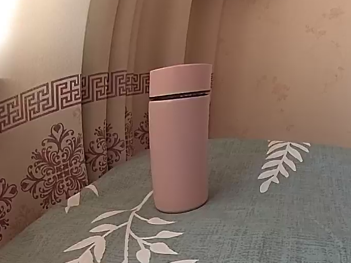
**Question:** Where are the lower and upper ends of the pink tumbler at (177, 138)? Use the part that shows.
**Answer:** (184, 212) and (177, 64)

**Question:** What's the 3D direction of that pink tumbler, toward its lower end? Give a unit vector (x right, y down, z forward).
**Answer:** [0.11, 0.98, 0.18]

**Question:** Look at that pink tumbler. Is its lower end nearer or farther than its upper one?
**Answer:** farther

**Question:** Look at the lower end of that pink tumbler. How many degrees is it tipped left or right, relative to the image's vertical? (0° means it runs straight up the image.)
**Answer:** 3° right

